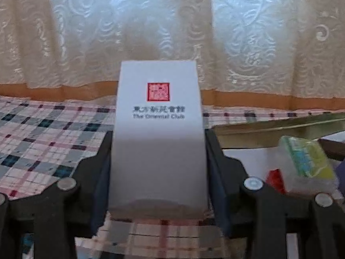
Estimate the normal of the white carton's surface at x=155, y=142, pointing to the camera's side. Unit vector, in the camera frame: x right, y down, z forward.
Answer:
[0.05, -0.40, -0.91]
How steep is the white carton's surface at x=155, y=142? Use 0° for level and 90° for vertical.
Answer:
34 degrees
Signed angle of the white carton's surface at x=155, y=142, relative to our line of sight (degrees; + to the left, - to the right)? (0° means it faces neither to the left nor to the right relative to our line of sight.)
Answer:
0
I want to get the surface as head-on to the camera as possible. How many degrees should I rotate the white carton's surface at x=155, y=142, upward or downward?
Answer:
turn it 21 degrees downward
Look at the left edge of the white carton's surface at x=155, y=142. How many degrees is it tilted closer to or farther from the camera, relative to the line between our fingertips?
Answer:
0 degrees
